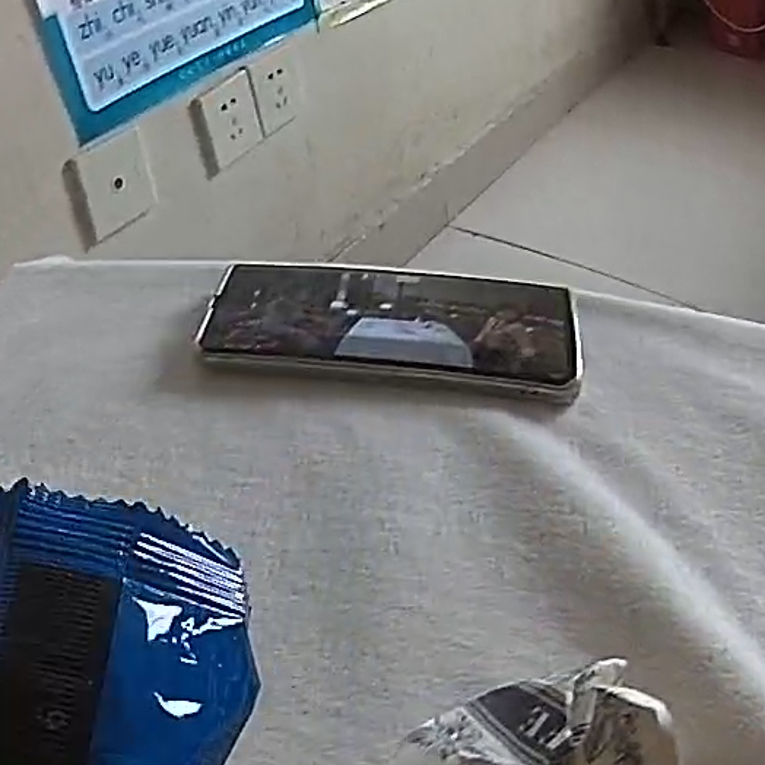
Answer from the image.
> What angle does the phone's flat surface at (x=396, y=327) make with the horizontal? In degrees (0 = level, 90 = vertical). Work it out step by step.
Normal (right, down, forward): (-0.02, -0.78, -0.63)
Up: (-0.03, -0.79, -0.61)
Result: 1°
